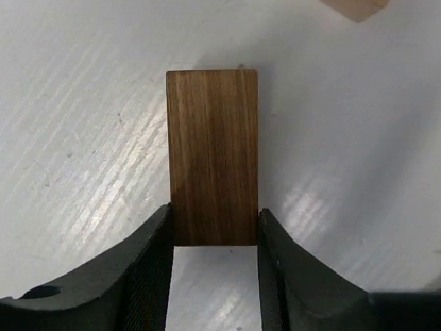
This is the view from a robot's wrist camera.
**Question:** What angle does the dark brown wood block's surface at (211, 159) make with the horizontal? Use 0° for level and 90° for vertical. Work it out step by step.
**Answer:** Normal (right, down, forward): (0.00, 0.14, -0.99)
Up: (-0.05, 0.16, -0.99)
Result: 3°

